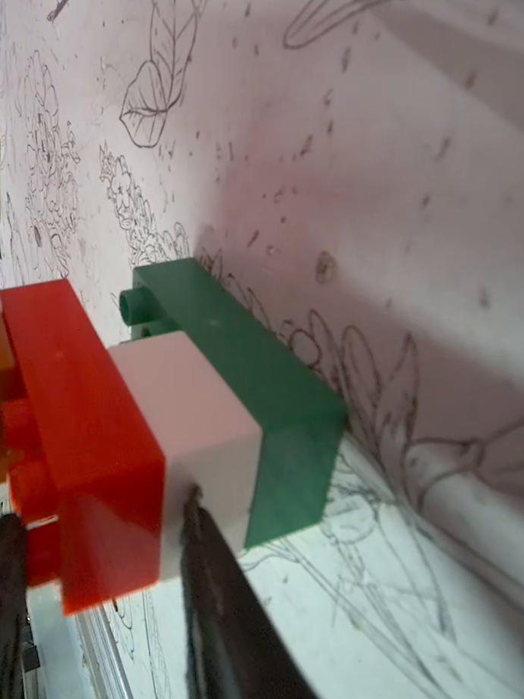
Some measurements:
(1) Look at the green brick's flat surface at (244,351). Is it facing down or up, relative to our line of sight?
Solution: Up.
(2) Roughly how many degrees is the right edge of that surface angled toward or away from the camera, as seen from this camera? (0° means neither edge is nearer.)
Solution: Away by 10 deg.
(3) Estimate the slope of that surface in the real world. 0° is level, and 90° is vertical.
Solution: 87 deg.
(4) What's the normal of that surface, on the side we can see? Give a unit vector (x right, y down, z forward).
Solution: x=0.12, y=-0.79, z=-0.60
